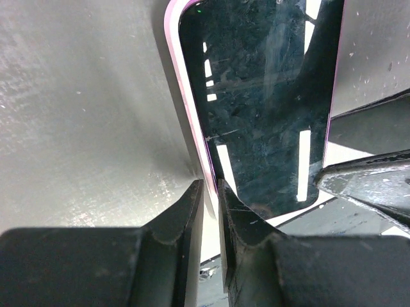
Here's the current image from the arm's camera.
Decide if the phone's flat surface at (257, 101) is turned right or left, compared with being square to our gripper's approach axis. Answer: right
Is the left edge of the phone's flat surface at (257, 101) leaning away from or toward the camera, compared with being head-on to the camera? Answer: toward
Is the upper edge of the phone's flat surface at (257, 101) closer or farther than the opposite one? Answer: closer
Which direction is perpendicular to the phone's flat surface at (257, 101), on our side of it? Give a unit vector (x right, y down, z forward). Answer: x=0.24, y=0.53, z=-0.81
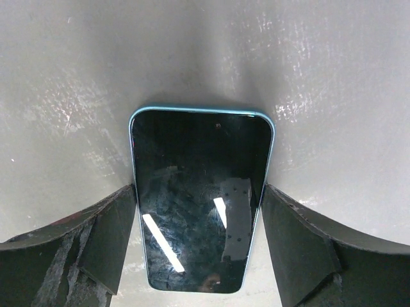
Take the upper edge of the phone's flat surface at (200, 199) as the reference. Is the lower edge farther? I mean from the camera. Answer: yes
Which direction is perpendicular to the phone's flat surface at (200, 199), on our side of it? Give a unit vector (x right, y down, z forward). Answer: x=-0.01, y=0.47, z=-0.88
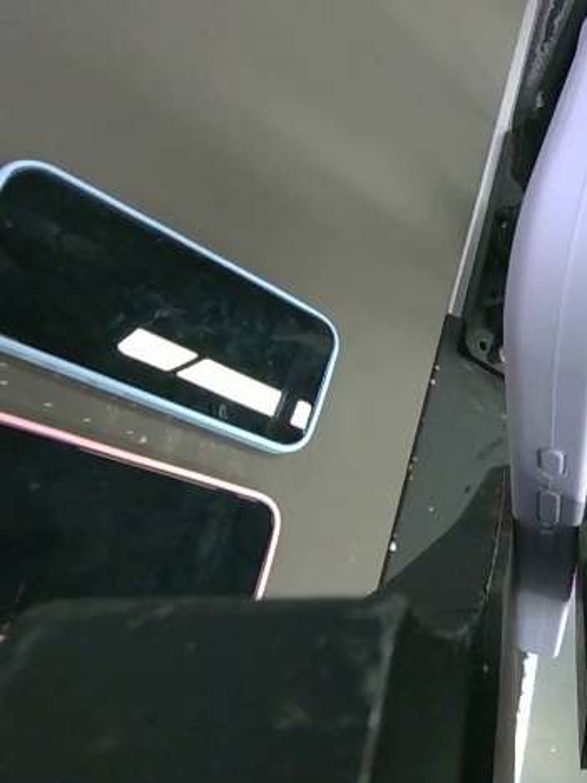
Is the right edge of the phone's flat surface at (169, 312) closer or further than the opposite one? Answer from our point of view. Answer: further
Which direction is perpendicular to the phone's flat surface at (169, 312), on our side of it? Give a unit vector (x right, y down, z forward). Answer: x=0.45, y=-0.16, z=-0.88
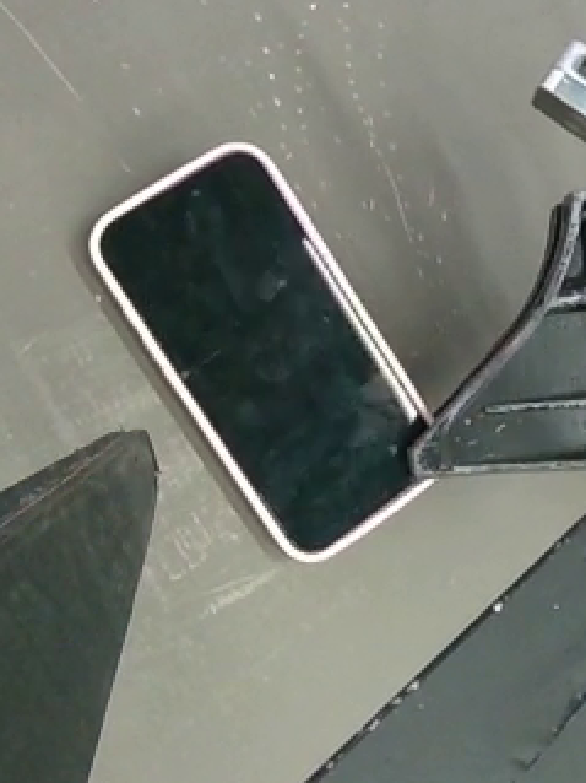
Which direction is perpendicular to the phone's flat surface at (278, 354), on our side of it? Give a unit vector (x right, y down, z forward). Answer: x=0.45, y=-0.16, z=-0.88
